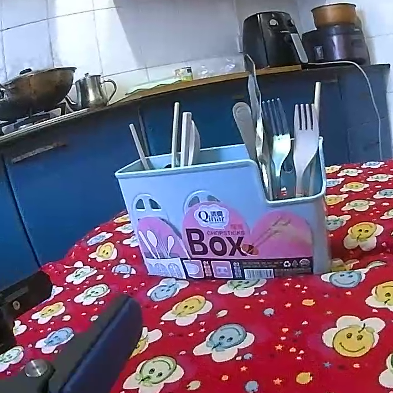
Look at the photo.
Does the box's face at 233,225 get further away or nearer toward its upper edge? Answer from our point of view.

nearer

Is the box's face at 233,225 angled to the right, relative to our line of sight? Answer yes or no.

no

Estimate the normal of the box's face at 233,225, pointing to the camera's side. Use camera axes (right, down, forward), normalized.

x=-0.35, y=0.37, z=-0.86

